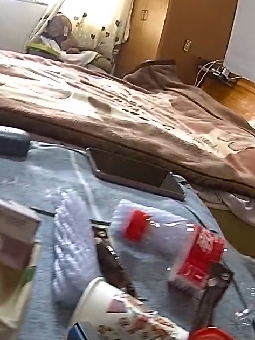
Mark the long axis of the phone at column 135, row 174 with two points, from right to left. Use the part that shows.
column 186, row 191 and column 84, row 158
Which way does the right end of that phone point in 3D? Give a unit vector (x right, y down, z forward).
(0.89, 0.26, 0.37)
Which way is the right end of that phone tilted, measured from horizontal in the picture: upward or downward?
downward
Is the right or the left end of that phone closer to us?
the left end
